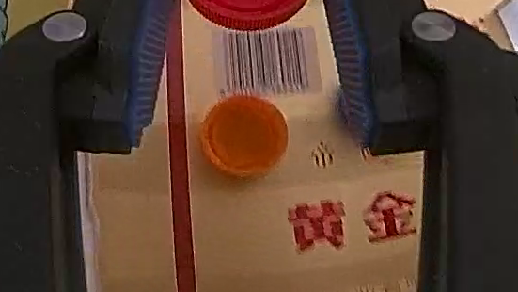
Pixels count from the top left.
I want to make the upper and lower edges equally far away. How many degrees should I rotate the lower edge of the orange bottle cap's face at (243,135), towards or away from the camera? turn it towards the camera by 5 deg
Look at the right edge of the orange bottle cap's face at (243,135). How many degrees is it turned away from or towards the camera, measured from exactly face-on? away by 4 deg
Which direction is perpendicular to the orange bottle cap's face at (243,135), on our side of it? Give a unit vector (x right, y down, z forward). (0.09, 0.11, -0.99)
